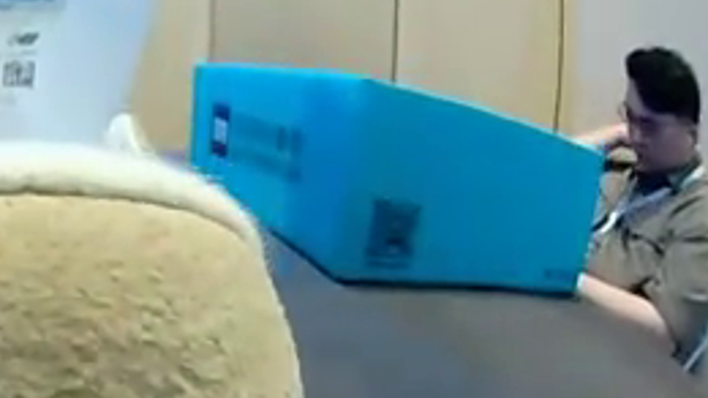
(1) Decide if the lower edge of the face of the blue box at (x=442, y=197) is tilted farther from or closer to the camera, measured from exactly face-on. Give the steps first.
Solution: Normal (right, down, forward): x=0.52, y=0.24, z=-0.82
Result: farther
